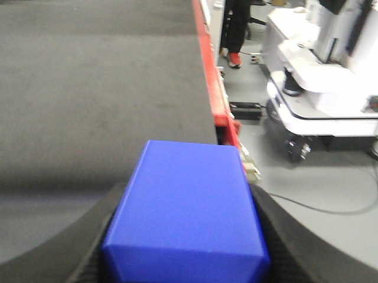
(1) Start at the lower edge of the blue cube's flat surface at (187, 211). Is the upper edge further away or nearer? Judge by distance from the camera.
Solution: further away
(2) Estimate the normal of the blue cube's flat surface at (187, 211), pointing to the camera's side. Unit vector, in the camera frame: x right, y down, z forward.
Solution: [0.03, -0.89, -0.45]
